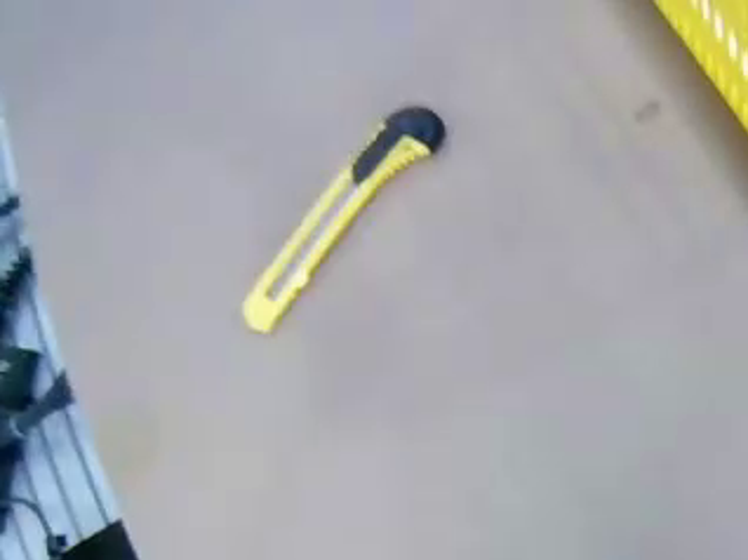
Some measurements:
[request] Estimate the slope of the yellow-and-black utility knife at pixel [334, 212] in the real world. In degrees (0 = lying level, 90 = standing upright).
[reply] 3 degrees
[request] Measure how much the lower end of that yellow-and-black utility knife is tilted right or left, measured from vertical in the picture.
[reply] 39 degrees left
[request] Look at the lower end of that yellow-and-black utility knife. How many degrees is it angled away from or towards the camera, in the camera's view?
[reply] 2 degrees towards the camera
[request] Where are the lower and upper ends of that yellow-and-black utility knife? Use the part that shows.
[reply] [249, 325] and [427, 106]
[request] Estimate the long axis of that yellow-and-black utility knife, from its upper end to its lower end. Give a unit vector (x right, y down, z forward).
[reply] (-0.62, 0.78, 0.00)
